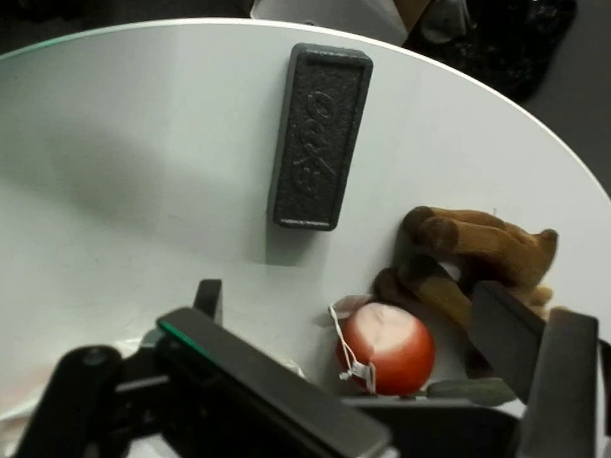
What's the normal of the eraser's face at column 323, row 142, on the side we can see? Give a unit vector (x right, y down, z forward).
x=0.13, y=0.43, z=-0.89

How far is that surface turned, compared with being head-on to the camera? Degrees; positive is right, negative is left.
10

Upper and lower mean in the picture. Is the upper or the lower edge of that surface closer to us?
The upper edge.

